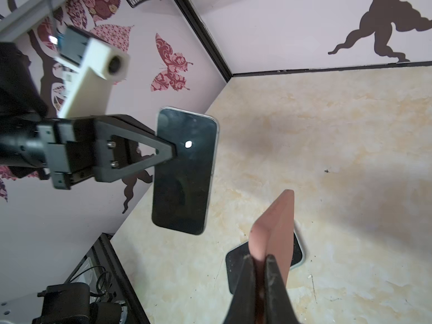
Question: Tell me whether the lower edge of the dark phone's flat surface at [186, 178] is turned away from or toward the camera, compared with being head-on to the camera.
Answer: Away.

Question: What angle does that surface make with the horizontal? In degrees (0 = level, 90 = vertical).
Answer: 52°.

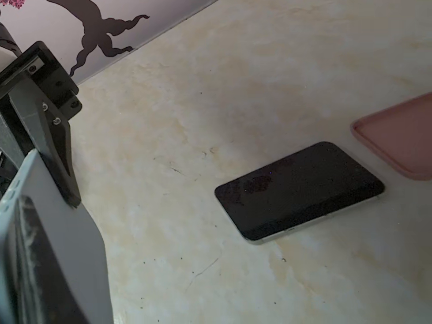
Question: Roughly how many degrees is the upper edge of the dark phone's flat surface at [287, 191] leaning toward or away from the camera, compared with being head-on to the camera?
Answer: 29° away.

